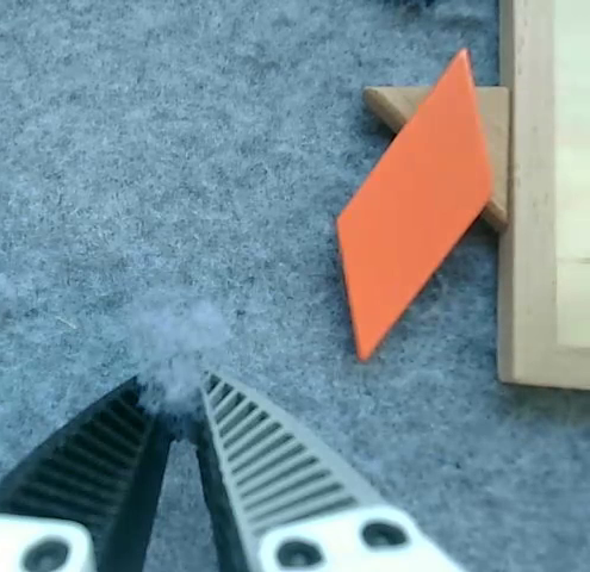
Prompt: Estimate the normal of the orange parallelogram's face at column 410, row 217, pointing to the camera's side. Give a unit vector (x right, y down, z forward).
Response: (-0.15, -0.02, -0.99)

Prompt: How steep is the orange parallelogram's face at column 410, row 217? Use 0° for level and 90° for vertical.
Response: 15 degrees

